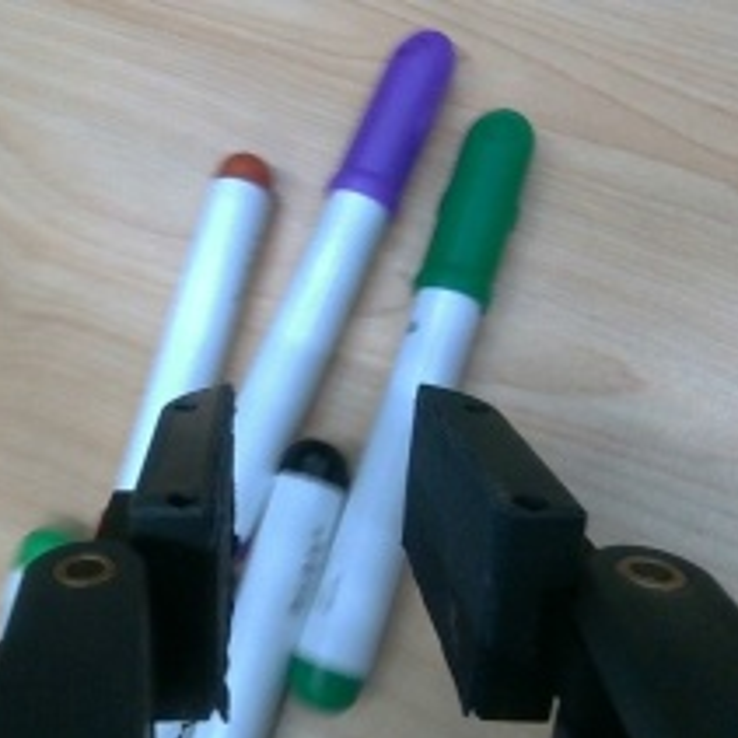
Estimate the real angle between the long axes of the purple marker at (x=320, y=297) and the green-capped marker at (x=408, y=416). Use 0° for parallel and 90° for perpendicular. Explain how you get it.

Ends: lower (x=219, y=533); upper (x=434, y=31)
Axis, upper to lower (right, down, forward): [-0.36, 0.90, -0.24]
Other ends: upper (x=506, y=111); lower (x=314, y=707)
Other axis, lower to upper: [0.30, -0.92, 0.26]
Result: 4°

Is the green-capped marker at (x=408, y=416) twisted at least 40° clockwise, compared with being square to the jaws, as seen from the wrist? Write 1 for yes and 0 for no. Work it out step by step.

Ends: upper (x=506, y=111); lower (x=314, y=707)
Axis, lower to upper (right, down, forward): [0.30, -0.92, 0.26]
Fingers: [-0.16, -0.25, 0.96]
Result: 0

